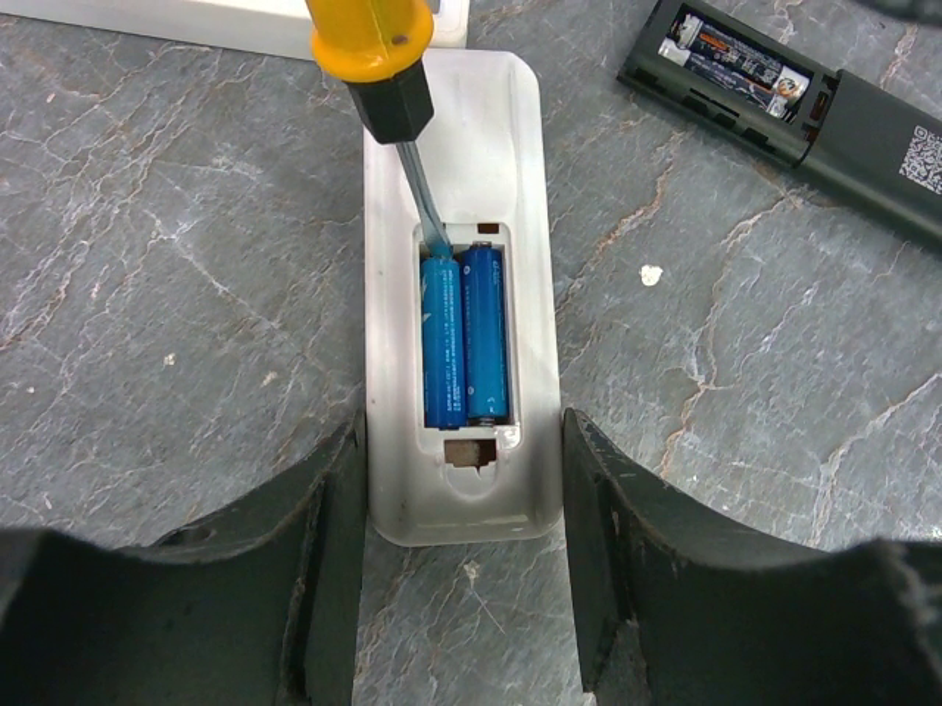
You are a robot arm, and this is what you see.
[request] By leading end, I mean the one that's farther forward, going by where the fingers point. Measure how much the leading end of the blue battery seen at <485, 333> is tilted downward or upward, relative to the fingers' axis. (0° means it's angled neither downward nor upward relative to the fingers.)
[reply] 31° up
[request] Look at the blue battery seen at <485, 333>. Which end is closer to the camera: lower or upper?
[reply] Lower
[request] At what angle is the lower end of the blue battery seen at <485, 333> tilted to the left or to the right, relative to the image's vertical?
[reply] 2° right
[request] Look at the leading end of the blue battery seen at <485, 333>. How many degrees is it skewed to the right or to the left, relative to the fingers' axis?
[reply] 2° left
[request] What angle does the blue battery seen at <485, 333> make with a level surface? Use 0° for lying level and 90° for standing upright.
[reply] 1°
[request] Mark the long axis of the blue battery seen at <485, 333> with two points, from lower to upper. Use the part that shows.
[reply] <488, 423> and <481, 243>
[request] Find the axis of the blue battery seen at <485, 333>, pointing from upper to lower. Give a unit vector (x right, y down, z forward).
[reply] [0.03, 0.99, -0.16]
